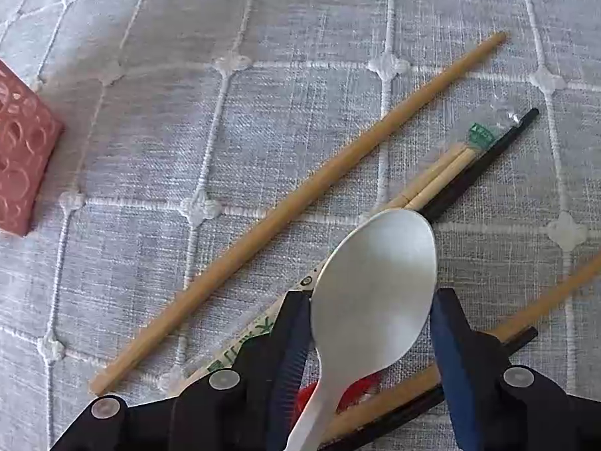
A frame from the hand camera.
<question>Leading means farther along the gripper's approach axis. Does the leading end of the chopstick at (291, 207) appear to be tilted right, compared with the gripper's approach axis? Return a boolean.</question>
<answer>true</answer>
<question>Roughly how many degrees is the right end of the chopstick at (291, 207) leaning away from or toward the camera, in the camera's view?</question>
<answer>4 deg away from the camera</answer>
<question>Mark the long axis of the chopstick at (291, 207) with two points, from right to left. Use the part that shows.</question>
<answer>(503, 31) and (91, 392)</answer>
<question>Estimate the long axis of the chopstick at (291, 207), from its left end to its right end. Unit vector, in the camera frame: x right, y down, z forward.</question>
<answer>x=0.75, y=-0.66, z=0.03</answer>
